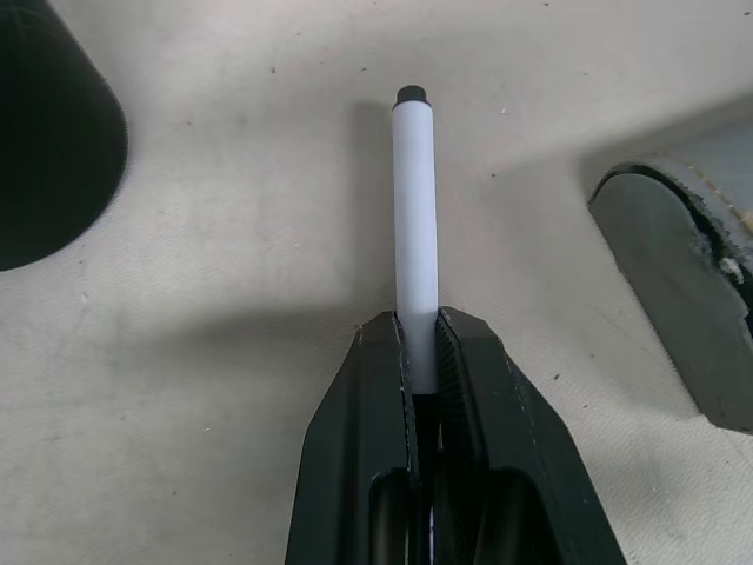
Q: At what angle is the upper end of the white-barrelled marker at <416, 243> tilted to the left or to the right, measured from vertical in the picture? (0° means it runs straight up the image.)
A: Left by 2°
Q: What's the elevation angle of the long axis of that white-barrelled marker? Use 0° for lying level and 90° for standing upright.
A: 1°
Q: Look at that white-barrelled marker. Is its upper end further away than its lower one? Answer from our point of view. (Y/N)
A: Y
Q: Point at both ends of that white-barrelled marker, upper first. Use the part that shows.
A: <409, 86> and <422, 393>
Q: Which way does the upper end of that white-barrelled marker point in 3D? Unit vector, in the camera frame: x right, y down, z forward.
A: [-0.01, -0.96, 0.29]
